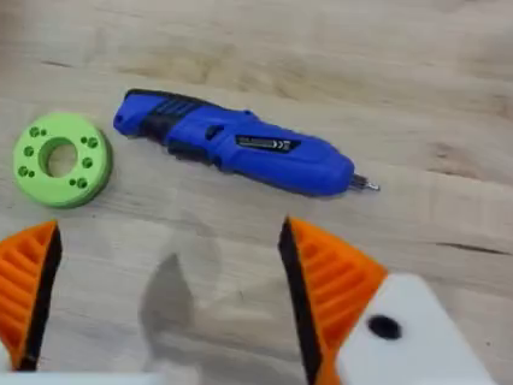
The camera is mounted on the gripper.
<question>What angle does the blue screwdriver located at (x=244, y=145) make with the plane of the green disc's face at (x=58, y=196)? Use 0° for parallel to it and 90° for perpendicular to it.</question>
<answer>2°</answer>
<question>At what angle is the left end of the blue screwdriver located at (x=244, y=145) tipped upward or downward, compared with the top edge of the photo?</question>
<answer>Up by 19°</answer>
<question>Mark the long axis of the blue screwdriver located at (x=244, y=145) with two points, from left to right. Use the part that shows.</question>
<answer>(x=119, y=103) and (x=378, y=191)</answer>
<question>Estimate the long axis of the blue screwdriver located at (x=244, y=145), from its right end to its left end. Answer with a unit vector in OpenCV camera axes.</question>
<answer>[-0.93, -0.35, 0.05]</answer>
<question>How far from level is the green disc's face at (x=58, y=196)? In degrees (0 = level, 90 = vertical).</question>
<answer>0°</answer>
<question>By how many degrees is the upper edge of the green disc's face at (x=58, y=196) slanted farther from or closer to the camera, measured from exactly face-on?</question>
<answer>Farther by 13°</answer>
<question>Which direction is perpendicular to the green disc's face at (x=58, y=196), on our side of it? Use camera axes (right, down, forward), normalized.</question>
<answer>[0.06, -0.22, -0.97]</answer>
